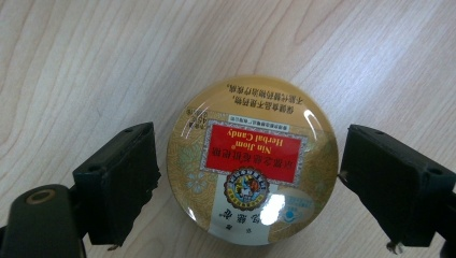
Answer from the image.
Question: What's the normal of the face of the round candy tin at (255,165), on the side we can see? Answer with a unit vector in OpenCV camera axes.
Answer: x=-0.02, y=0.04, z=-1.00

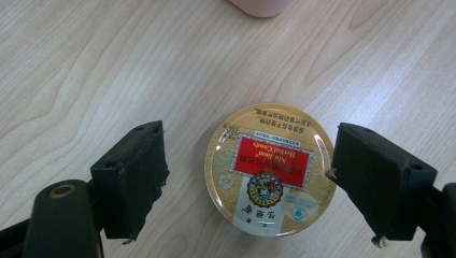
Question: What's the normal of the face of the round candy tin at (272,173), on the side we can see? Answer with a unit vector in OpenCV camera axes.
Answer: x=-0.03, y=-0.12, z=-0.99

